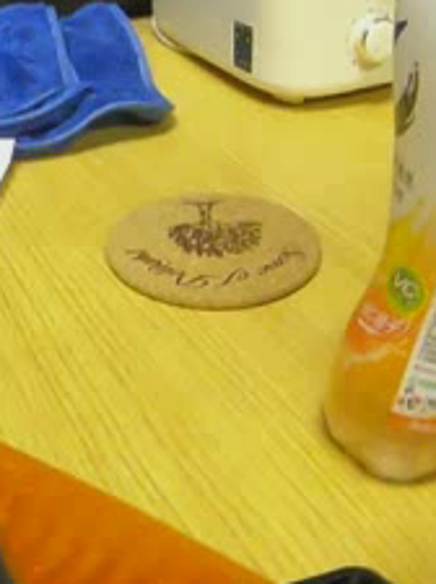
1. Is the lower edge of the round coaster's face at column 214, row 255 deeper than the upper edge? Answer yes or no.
No
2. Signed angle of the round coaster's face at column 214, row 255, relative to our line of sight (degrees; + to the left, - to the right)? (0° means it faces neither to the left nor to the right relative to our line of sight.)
-7
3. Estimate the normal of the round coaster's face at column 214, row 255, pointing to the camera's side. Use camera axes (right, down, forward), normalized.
(0.07, -0.84, -0.54)
